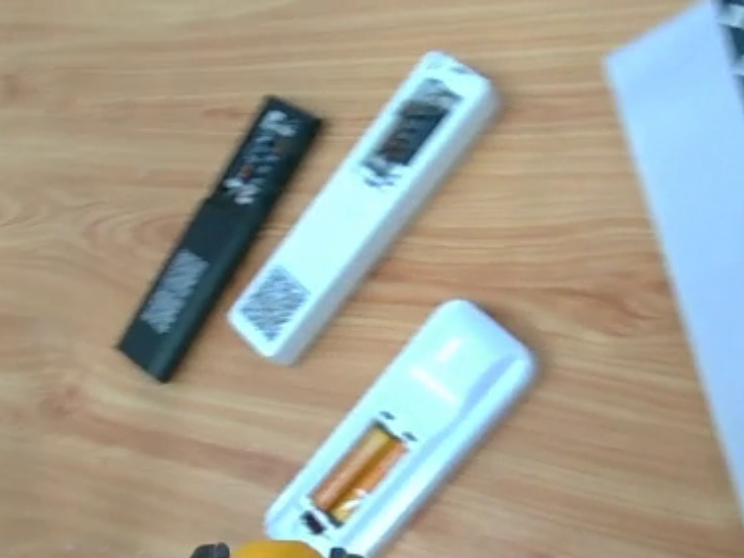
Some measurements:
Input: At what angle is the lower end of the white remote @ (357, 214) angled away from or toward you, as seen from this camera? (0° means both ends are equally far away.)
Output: toward by 2°
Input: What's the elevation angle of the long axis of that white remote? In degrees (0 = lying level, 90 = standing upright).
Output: 1°
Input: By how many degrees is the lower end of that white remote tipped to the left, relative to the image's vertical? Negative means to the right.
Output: 38
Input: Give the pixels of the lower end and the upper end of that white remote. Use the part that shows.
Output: (252, 347) and (473, 67)
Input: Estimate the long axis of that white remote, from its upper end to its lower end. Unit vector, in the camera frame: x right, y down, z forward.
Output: [-0.63, 0.77, 0.01]
